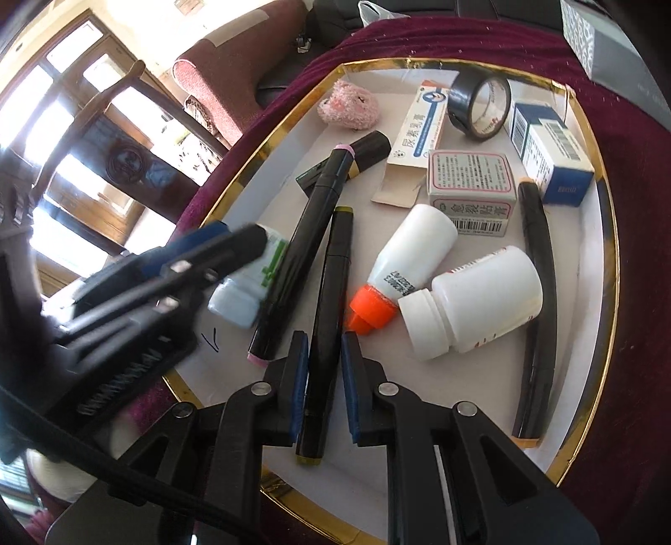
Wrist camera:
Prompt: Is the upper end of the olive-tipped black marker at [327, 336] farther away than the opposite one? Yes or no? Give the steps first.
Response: Ends: upper [345, 206]; lower [307, 464]
Axis, lower to upper (right, down, forward): [0.13, -0.91, 0.40]
Result: yes

